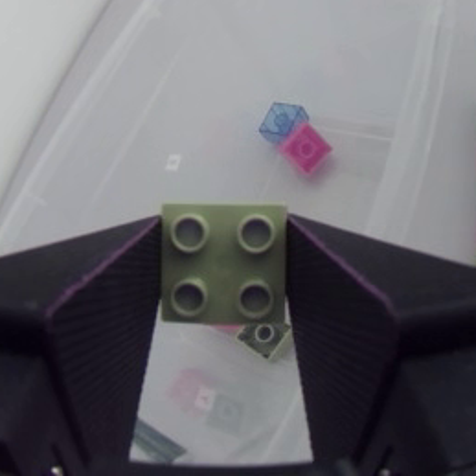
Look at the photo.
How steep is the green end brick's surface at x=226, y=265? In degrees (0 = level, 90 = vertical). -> 37°
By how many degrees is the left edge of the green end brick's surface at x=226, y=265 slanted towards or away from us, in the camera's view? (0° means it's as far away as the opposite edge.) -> away from us by 2°
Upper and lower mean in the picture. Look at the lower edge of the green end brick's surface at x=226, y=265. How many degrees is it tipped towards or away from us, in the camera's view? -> away from us by 13°
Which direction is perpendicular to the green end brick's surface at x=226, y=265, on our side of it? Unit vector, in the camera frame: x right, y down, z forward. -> x=-0.01, y=0.16, z=-0.99
